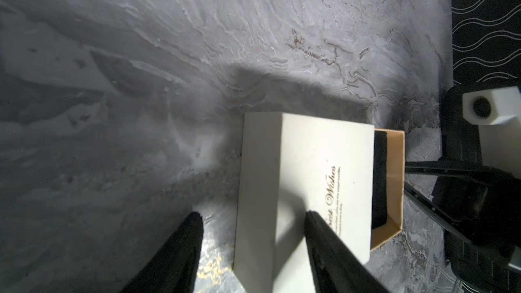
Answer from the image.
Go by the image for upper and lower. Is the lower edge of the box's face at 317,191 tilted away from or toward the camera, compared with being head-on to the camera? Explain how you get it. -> Normal (right, down, forward): x=0.57, y=0.11, z=-0.81
Result: Away.
